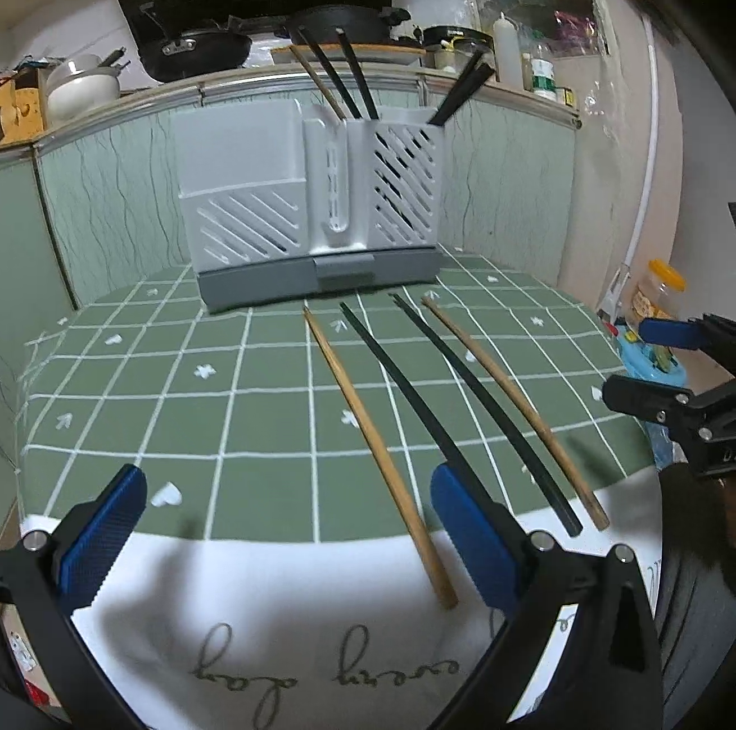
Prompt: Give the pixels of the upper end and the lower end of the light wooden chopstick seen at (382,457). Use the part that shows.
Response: (304,307) and (452,608)

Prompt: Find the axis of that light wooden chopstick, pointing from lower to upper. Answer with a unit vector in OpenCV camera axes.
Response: x=-0.38, y=-0.60, z=0.70

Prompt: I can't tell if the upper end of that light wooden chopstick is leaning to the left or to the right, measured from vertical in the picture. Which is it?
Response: To the left.

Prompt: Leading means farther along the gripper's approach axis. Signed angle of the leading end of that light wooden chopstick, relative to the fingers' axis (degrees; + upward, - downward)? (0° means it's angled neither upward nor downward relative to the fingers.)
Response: 24

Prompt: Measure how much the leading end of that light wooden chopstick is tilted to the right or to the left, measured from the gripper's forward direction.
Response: 13° to the left.

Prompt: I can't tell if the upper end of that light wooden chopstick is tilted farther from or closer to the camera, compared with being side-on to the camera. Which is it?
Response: Farther from the camera.

